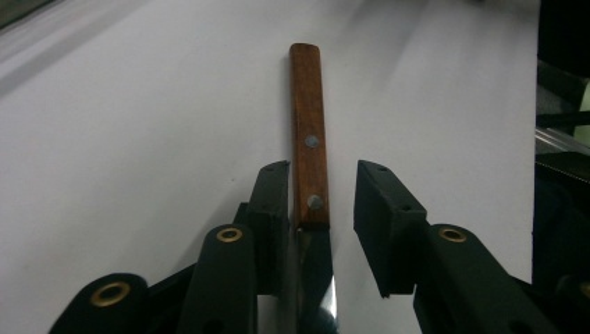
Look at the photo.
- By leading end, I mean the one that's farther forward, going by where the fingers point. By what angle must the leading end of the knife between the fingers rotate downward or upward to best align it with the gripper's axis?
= turn it 44° downward
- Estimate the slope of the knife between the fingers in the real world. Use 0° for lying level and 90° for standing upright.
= 0°
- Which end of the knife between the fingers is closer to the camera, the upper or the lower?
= the lower end
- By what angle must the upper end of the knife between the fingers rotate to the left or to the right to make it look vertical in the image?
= turn it 2° to the right
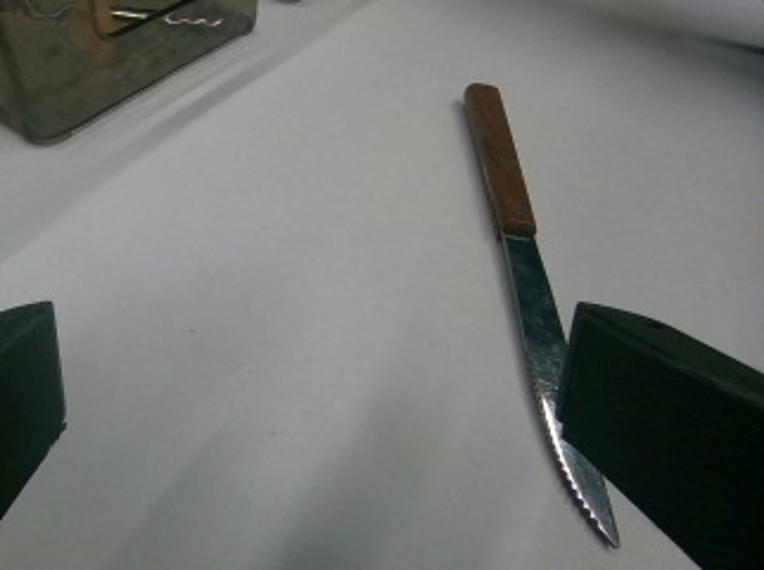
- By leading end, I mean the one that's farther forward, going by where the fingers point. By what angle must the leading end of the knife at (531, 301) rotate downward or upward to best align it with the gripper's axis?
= turn it 38° downward
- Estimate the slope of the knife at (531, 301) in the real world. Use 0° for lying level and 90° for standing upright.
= 4°
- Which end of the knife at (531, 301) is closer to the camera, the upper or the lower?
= the lower end
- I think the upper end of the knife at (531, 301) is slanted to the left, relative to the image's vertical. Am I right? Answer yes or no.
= yes
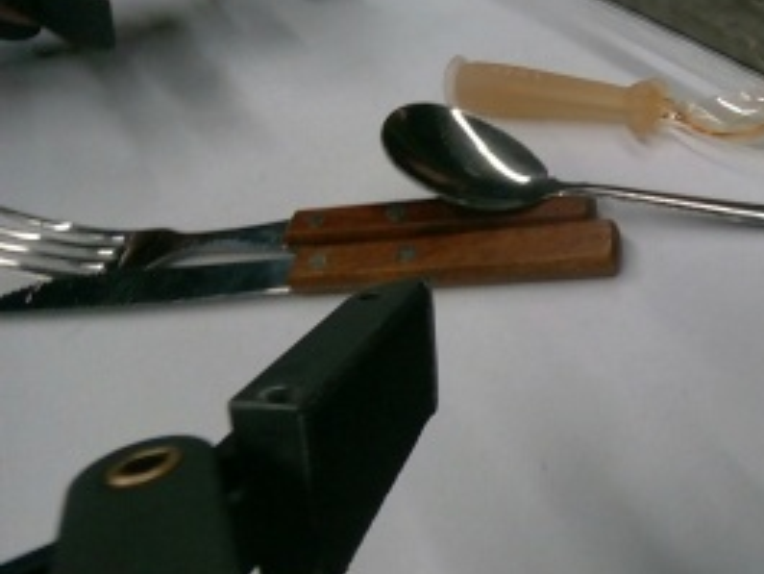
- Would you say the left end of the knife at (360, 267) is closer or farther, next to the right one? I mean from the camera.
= farther
